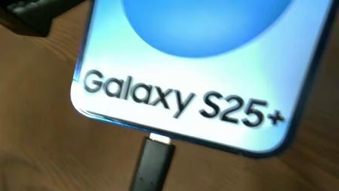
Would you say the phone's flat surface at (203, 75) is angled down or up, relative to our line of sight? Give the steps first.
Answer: Normal (right, down, forward): x=0.00, y=-0.12, z=-0.99
Result: Up
